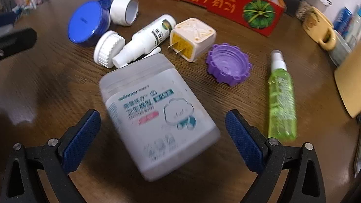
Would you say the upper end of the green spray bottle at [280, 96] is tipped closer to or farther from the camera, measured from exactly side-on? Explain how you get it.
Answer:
Ends: upper [277, 49]; lower [276, 143]
Axis, lower to upper (right, down, forward): x=0.38, y=-0.83, z=0.41
Result: farther from the camera
